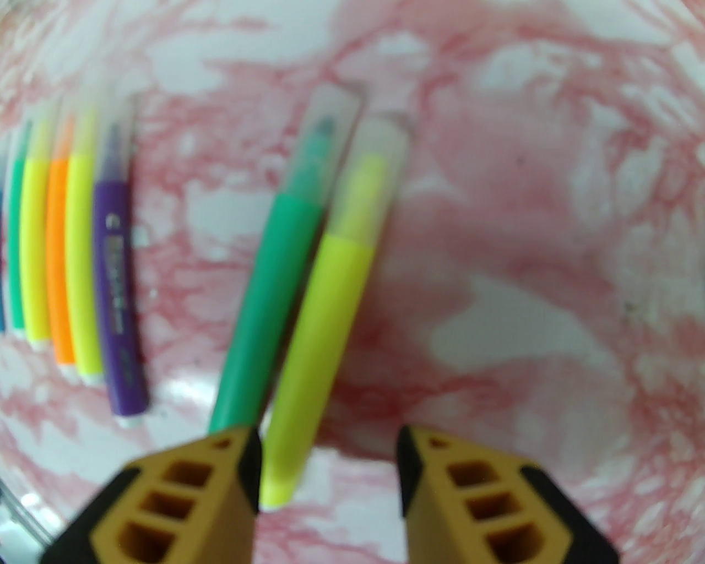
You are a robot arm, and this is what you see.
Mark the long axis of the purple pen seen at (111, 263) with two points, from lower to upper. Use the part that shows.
(135, 426) and (119, 98)
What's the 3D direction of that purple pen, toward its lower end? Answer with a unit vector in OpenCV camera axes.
x=0.10, y=0.99, z=0.00
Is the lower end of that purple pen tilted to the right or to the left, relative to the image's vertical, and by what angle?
3 degrees to the right.
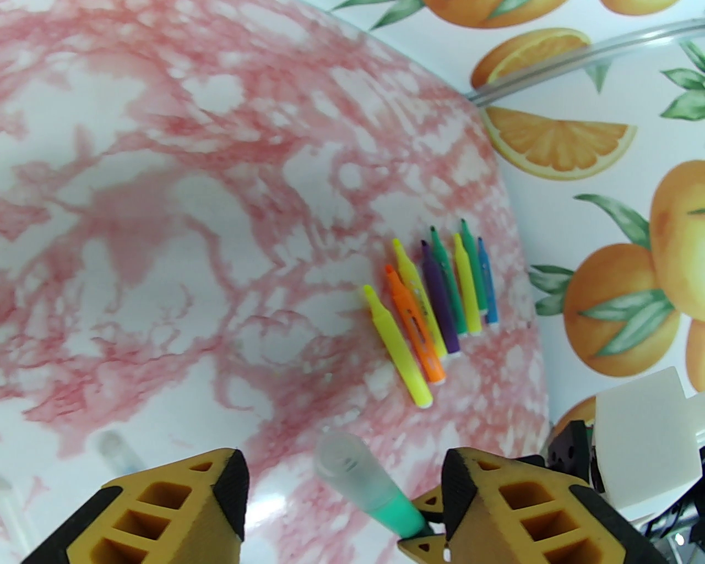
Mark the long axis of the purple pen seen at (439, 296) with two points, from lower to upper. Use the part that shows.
(454, 352) and (422, 240)
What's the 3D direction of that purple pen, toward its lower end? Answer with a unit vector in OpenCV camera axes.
x=0.28, y=0.96, z=-0.05
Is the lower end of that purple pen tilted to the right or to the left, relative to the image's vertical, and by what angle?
16 degrees to the right.
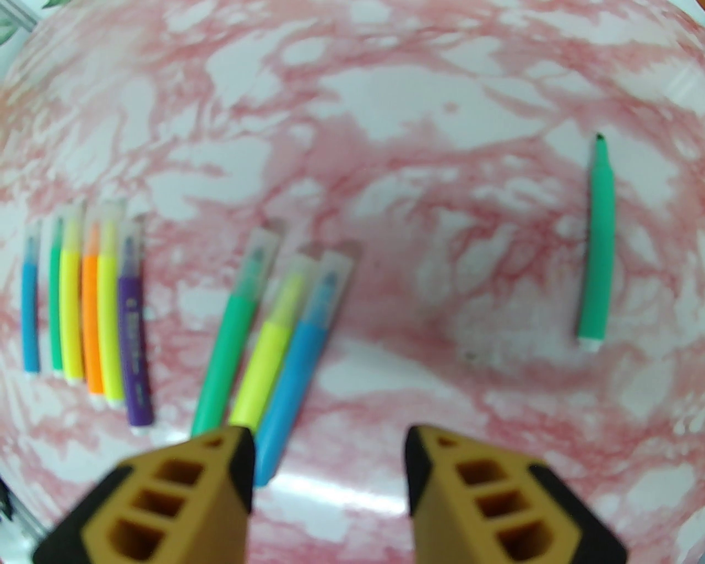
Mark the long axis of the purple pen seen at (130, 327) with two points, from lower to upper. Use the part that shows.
(143, 434) and (131, 219)
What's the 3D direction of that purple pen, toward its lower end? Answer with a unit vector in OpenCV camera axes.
x=0.13, y=0.98, z=-0.17
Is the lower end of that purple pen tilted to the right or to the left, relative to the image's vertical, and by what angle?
3 degrees to the right.
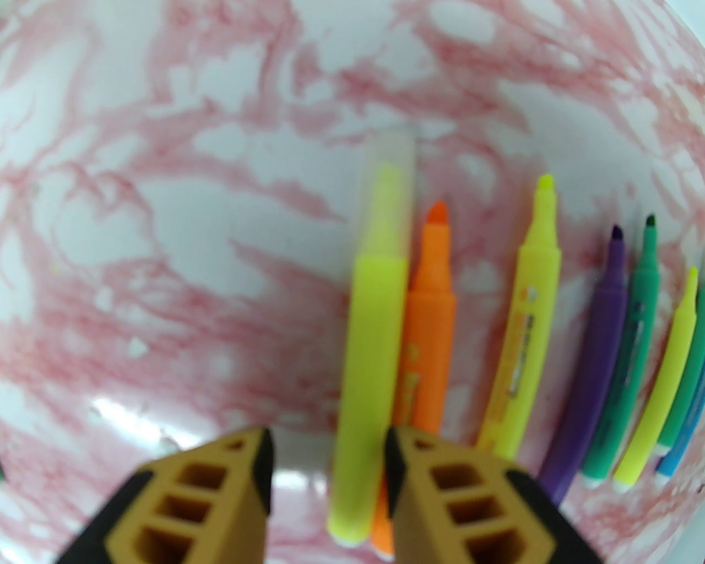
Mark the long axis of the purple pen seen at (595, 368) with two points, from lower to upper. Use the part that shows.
(545, 502) and (616, 225)
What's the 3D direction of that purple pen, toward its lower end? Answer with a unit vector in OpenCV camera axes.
x=-0.23, y=0.97, z=-0.04
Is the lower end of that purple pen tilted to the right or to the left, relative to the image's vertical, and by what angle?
14 degrees to the left.
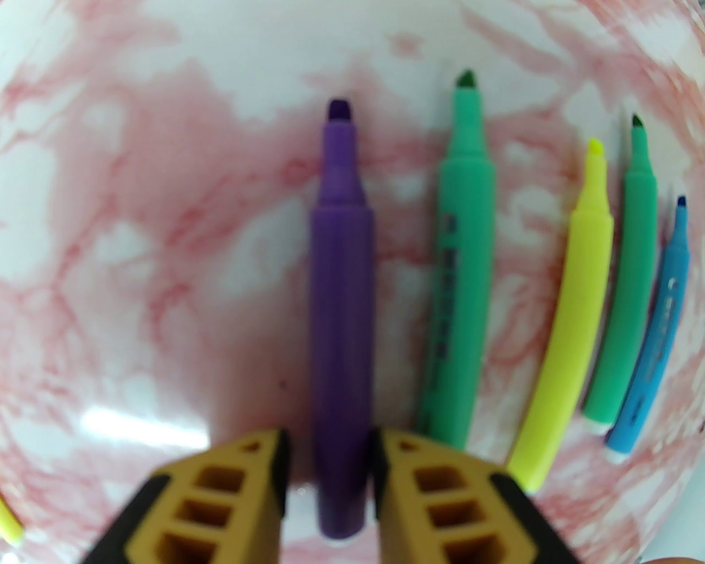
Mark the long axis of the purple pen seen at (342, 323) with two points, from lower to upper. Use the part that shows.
(340, 539) and (340, 99)
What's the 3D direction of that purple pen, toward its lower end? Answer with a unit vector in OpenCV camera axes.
x=0.00, y=0.99, z=0.11
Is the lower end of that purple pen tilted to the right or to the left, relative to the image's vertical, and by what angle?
0 degrees.
